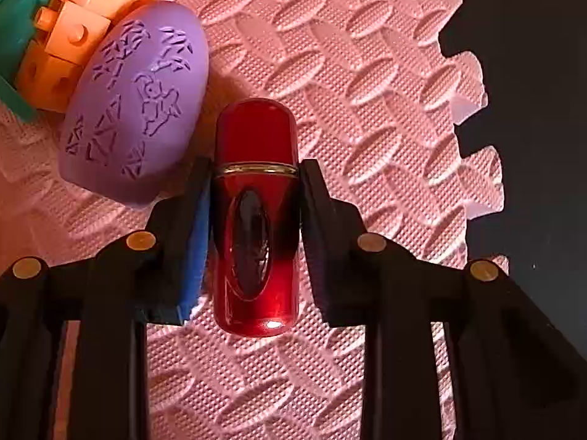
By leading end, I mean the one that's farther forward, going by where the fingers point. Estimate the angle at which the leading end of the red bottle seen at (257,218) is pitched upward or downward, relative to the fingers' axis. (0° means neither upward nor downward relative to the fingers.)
up by 50°
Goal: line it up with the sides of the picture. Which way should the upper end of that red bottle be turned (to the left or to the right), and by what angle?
0°
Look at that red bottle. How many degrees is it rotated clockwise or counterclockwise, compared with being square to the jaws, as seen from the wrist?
0°
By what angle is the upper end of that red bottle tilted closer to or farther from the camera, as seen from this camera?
farther by 3°
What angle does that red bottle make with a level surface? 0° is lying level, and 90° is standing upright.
3°
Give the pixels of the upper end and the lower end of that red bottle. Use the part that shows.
(258,98) and (256,336)
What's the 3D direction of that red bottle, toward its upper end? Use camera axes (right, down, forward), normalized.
[-0.02, -1.00, 0.04]
